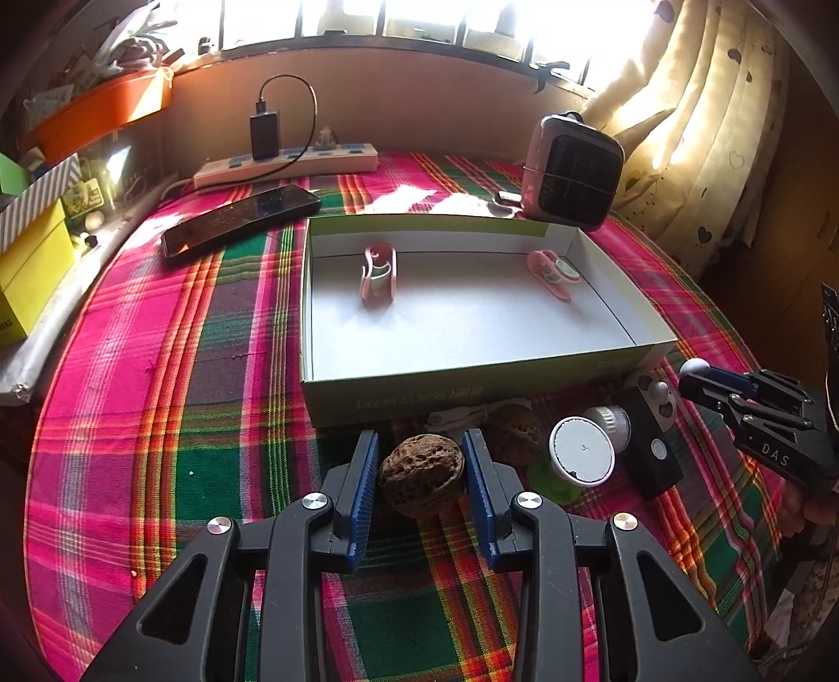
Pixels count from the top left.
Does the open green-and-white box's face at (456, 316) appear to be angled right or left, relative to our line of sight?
right
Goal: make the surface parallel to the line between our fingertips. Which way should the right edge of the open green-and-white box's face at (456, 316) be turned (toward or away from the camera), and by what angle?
turn it 7° toward the camera
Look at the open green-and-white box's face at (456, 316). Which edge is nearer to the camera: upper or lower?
lower
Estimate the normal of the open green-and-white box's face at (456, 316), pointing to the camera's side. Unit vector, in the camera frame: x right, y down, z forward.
(0.14, -0.66, -0.74)
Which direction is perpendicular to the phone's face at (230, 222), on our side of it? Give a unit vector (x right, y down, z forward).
(0.12, -0.68, -0.72)
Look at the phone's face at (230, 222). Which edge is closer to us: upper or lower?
lower
